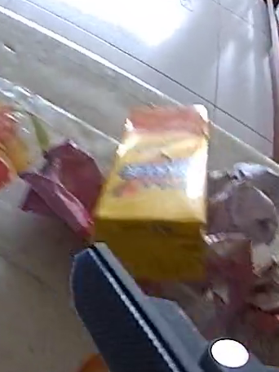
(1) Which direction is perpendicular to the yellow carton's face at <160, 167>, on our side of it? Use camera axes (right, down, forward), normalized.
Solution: (-0.06, -0.86, -0.50)
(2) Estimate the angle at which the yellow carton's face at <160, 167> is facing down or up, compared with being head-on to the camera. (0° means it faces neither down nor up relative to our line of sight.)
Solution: up by 62 degrees
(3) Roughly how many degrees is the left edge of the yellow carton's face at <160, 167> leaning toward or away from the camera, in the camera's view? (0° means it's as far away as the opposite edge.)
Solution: away by 7 degrees
